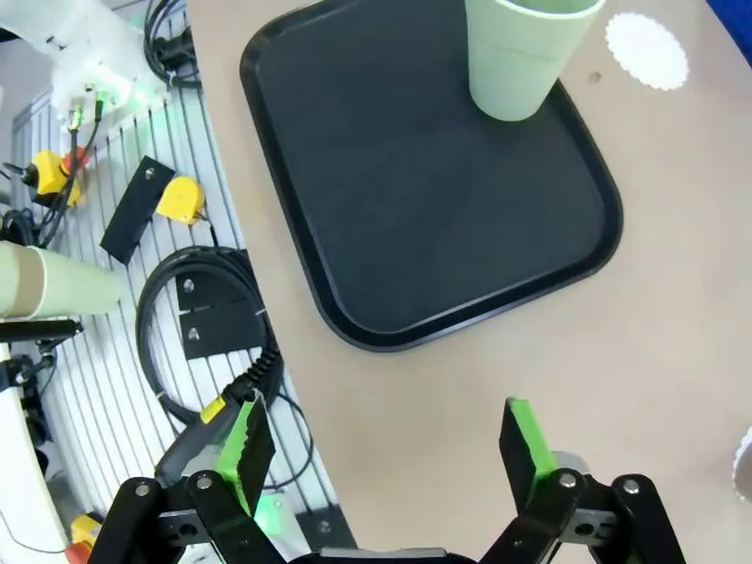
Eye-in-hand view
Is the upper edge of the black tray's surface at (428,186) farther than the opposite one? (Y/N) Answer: Y
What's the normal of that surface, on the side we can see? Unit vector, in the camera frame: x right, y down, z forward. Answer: (-0.14, -0.09, -0.99)
